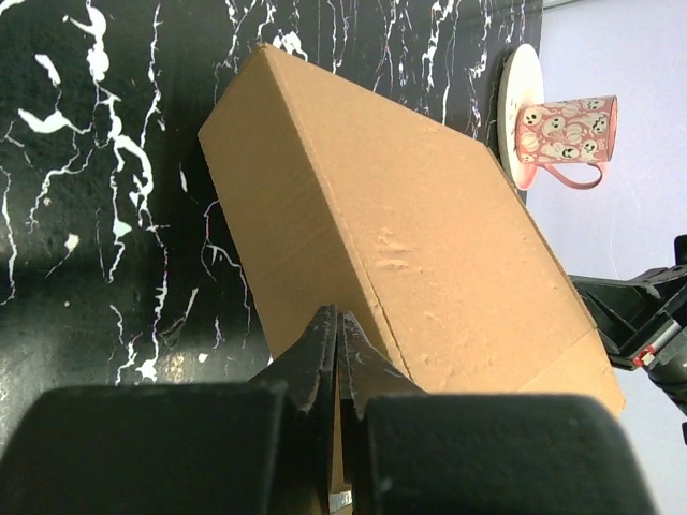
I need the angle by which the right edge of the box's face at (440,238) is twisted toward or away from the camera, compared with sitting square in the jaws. 41 degrees away from the camera
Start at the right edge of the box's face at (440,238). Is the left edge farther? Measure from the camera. no
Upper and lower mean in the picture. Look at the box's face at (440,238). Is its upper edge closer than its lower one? no
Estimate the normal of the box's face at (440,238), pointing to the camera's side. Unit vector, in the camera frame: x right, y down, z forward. [0.66, -0.45, -0.60]
